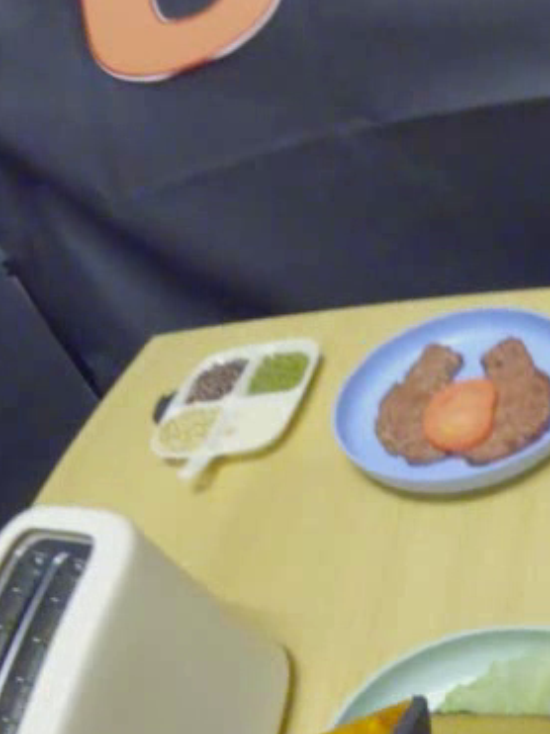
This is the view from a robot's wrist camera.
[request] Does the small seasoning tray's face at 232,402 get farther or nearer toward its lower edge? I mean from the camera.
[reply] Nearer
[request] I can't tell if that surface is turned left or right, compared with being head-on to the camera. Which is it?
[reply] Left
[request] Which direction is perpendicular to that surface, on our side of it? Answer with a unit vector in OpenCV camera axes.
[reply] [-0.36, -0.75, -0.55]
